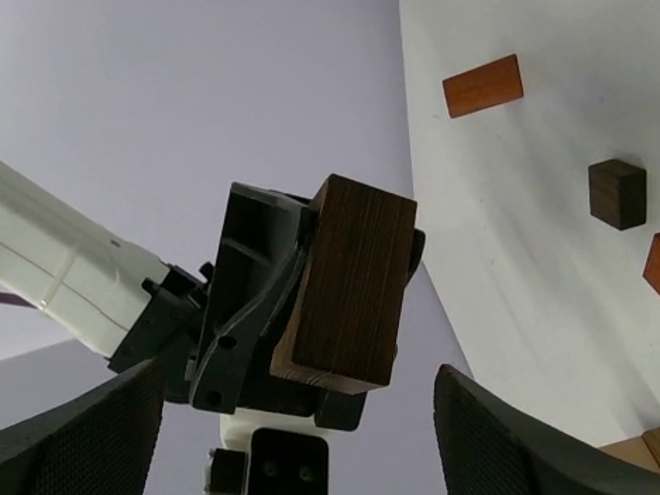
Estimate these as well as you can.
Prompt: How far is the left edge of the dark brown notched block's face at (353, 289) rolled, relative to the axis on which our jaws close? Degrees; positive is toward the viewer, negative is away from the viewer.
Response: 13

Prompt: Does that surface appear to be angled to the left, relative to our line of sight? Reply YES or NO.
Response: NO

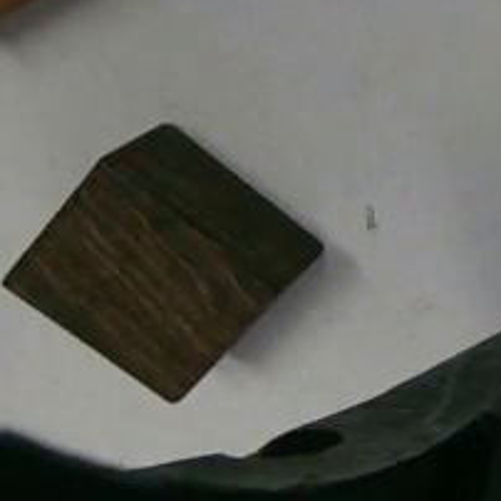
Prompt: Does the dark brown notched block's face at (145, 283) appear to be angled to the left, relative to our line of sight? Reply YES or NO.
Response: YES

